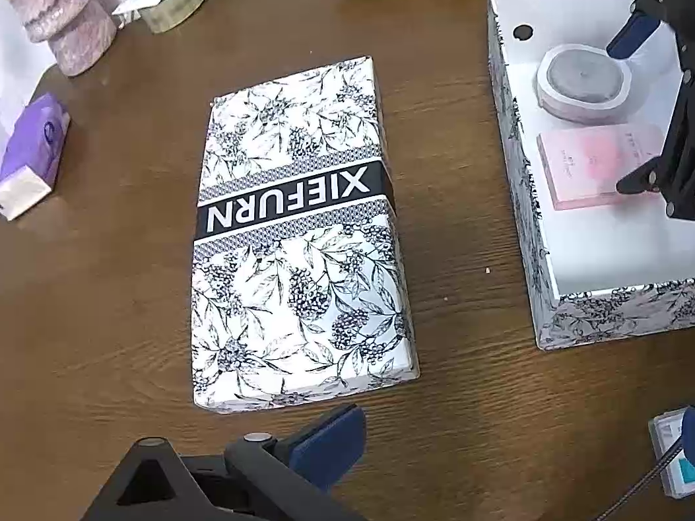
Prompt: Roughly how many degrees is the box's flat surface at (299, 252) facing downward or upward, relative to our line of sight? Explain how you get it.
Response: Normal (right, down, forward): (-0.26, -0.43, -0.86)
Result: 28 degrees up

